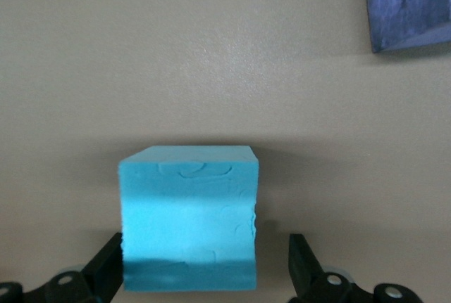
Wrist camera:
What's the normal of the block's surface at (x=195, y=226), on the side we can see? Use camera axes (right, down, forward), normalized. (0.03, 0.14, -0.99)
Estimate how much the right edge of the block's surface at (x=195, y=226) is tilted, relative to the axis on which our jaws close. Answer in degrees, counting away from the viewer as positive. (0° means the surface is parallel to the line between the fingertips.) 2
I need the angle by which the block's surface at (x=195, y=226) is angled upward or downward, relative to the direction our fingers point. 0°
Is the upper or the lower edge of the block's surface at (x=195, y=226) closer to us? upper
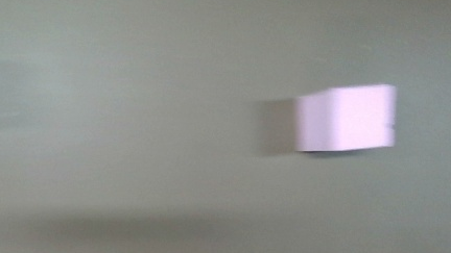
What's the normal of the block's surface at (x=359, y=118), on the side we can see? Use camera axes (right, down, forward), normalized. (0.35, 0.05, -0.94)
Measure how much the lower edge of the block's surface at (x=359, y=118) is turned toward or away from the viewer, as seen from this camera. 4° away
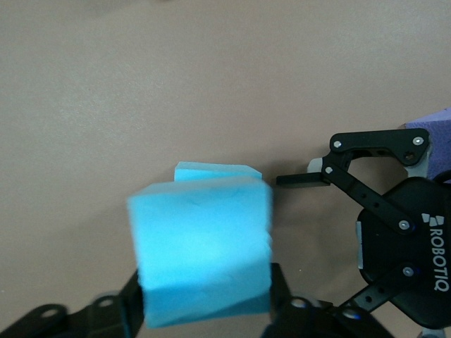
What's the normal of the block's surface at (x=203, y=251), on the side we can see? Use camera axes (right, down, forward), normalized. (0.13, 0.13, -0.98)
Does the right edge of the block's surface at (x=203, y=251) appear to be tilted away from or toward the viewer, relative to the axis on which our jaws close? away
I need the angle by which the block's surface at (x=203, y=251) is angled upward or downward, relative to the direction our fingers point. 3° down
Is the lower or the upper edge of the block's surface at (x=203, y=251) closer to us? upper
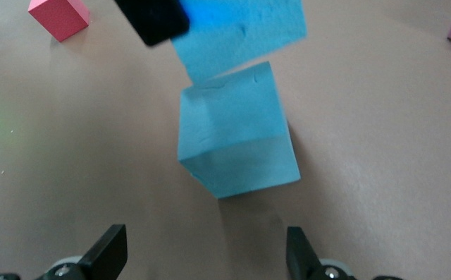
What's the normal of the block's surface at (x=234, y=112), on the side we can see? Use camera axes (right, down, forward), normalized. (-0.31, -0.52, -0.79)
